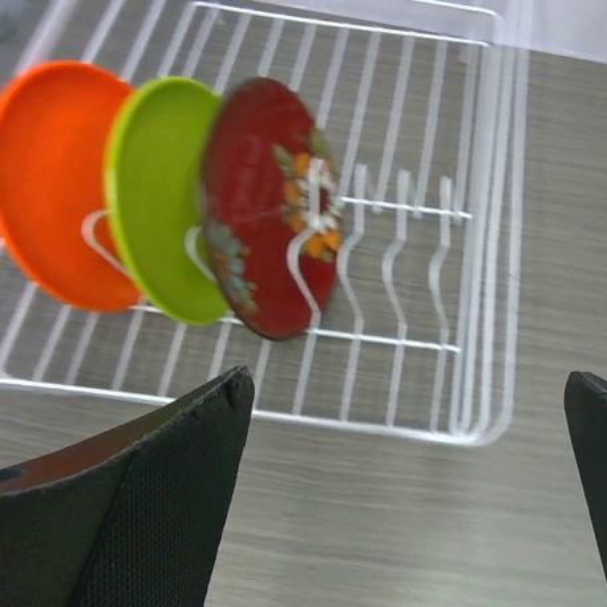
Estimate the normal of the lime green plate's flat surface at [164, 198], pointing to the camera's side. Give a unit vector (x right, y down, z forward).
(0.92, -0.02, -0.40)
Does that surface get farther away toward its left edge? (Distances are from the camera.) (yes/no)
no
